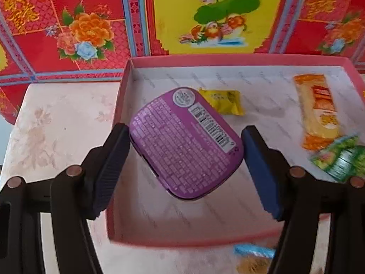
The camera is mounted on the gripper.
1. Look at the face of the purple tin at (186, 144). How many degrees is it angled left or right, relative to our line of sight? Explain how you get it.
Normal (right, down, forward): (-0.03, -0.30, -0.95)
Result: Left by 1°
